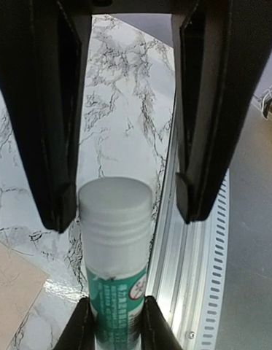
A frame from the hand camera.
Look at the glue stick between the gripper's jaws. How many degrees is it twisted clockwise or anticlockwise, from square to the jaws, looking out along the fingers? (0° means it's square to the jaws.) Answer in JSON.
{"direction": "none", "degrees": 0}
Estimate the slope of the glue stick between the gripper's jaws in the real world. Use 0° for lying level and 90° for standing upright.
42 degrees.
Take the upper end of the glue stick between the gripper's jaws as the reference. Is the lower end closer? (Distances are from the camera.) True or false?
False.
